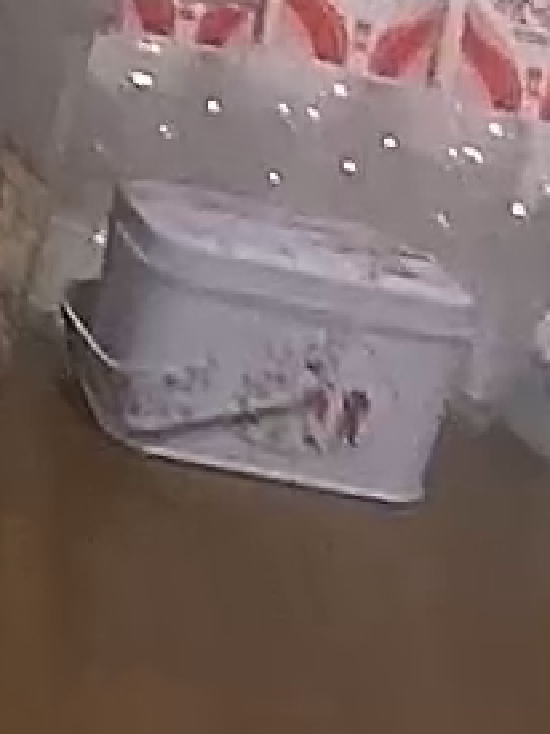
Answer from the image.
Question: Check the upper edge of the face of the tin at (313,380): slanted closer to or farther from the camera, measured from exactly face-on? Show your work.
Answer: Normal (right, down, forward): x=0.32, y=0.28, z=-0.90
Result: closer to the camera

